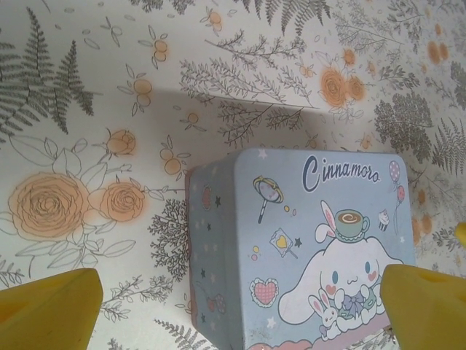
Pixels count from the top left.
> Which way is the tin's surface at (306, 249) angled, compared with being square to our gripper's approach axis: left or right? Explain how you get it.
Normal (right, down, forward): [0.52, -0.09, -0.85]
Fingers: [0.01, -0.43, 0.90]
Result: right
